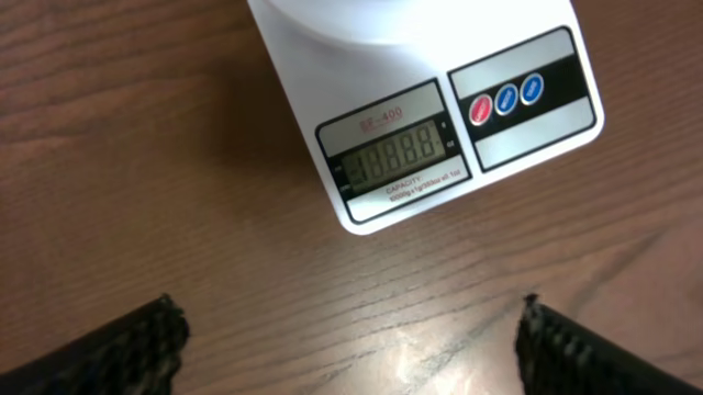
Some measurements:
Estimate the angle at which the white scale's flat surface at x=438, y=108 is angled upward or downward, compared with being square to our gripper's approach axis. 19° up
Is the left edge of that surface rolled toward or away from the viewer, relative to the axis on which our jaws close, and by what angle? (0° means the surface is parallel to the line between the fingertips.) 3° toward
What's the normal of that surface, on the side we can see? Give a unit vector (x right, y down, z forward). [0.05, 0.12, -0.99]
